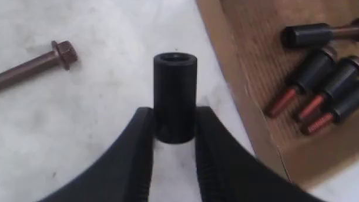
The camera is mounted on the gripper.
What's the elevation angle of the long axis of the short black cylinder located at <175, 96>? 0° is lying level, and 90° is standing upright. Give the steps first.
Ends: upper <176, 52>; lower <174, 143>
Axis, lower to upper (right, down, forward): x=0.03, y=-0.89, z=-0.46
Up: x=0.30, y=0.14, z=-0.94
Result: 19 deg
